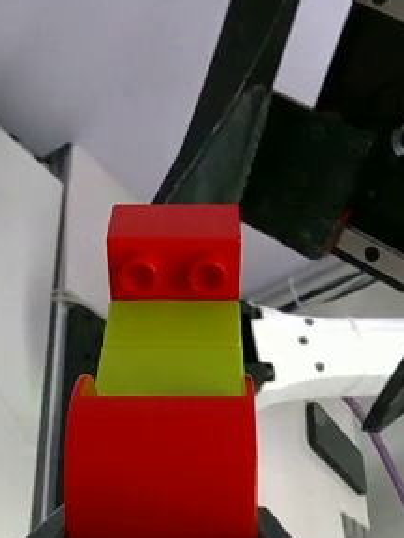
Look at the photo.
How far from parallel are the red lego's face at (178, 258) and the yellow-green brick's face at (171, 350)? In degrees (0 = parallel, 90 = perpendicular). 66 degrees
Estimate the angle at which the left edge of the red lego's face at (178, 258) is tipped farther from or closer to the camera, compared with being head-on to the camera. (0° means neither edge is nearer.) farther from the camera by 3 degrees
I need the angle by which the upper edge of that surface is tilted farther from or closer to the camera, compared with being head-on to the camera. closer to the camera by 6 degrees
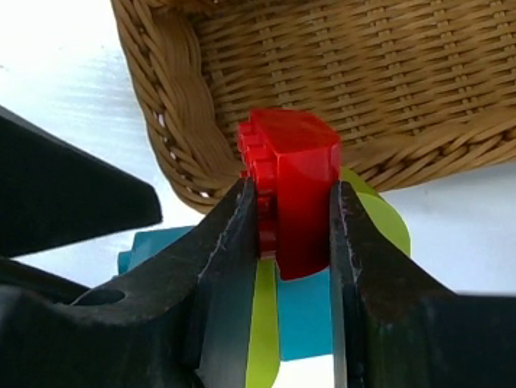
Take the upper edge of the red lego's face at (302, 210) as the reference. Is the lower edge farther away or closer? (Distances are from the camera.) farther away
